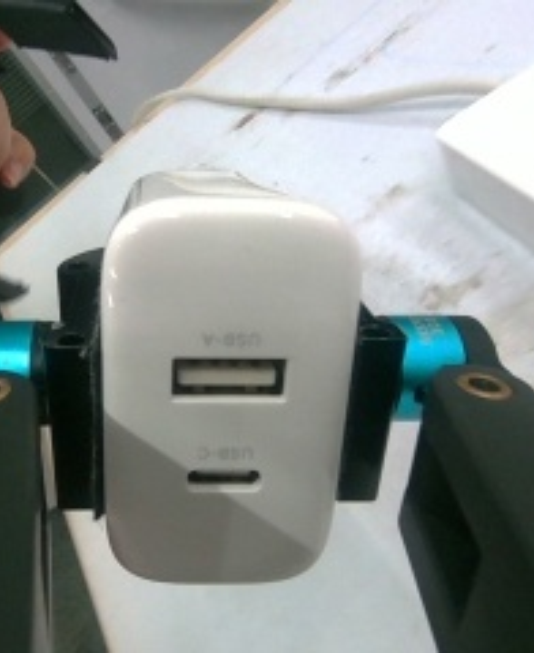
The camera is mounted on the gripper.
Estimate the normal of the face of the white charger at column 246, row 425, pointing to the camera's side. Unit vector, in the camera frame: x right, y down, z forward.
x=0.17, y=0.30, z=-0.94
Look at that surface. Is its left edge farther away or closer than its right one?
closer
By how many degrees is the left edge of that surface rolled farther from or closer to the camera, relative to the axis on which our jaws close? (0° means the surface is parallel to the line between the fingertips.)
farther by 1°
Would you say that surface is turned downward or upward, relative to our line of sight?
down
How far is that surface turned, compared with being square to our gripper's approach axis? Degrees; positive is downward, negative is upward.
-1
